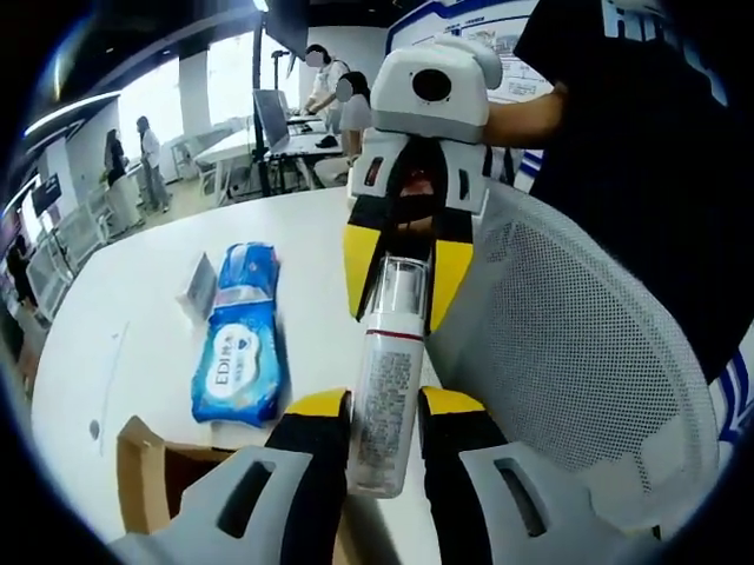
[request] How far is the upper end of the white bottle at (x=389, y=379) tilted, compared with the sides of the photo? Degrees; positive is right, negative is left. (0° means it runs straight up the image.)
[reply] 8
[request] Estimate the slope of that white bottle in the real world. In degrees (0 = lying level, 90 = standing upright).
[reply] 28 deg
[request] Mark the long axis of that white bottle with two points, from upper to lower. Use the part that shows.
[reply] (x=403, y=258) and (x=371, y=496)
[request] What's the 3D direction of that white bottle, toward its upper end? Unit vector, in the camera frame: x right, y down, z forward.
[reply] (0.14, -0.94, 0.31)
